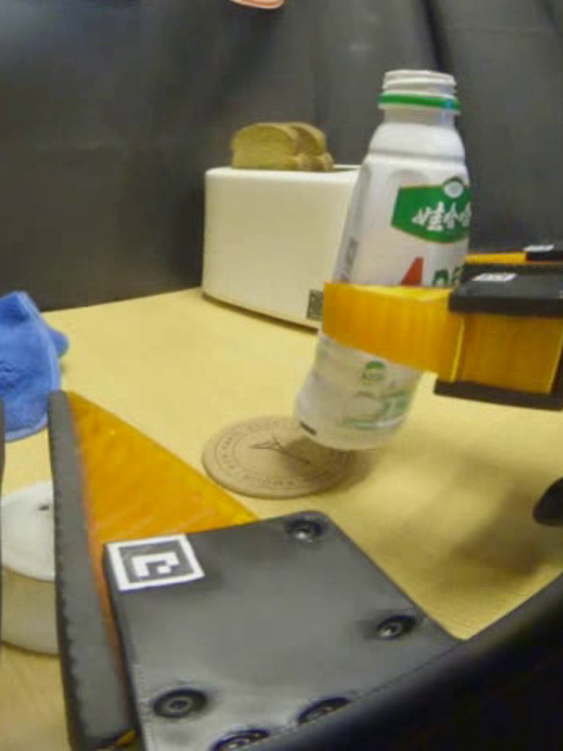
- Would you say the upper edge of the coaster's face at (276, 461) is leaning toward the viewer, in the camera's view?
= no
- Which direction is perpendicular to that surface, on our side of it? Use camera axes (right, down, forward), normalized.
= (0.03, -0.88, -0.47)
